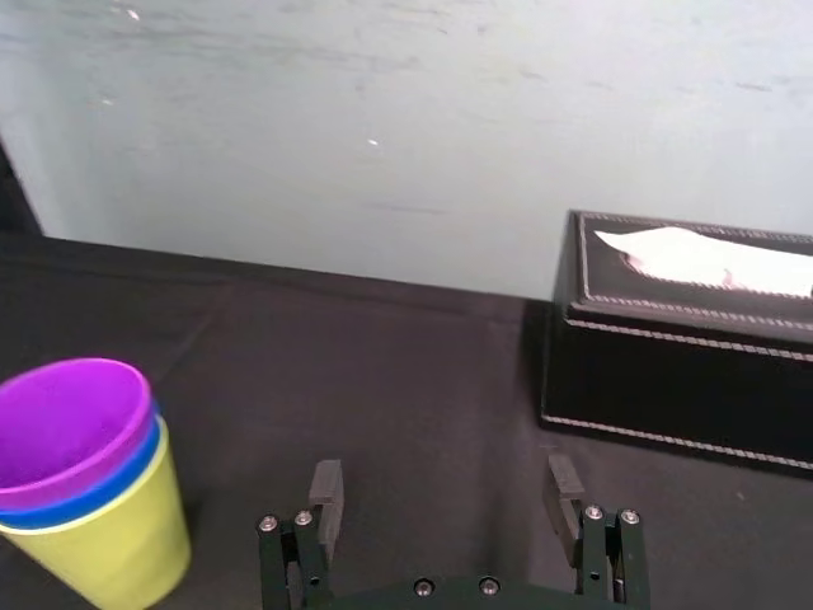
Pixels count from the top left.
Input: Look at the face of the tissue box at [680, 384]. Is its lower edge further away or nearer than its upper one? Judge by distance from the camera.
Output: further away
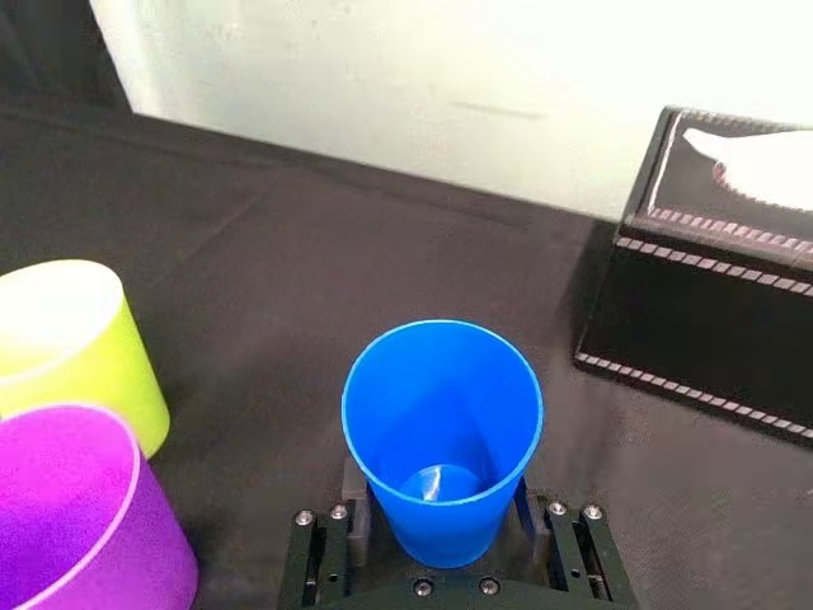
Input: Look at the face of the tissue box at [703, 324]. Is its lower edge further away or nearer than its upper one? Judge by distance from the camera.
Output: further away
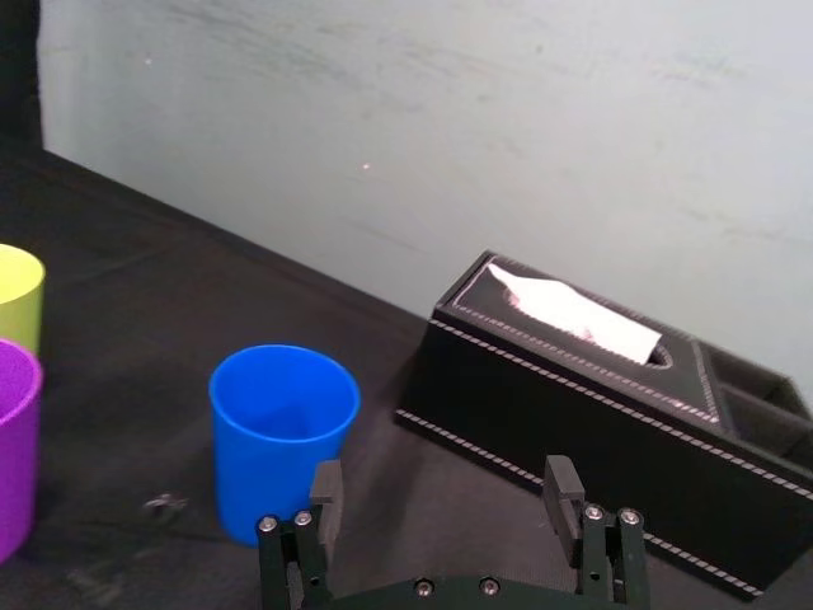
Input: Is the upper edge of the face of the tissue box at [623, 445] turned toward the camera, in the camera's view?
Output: yes
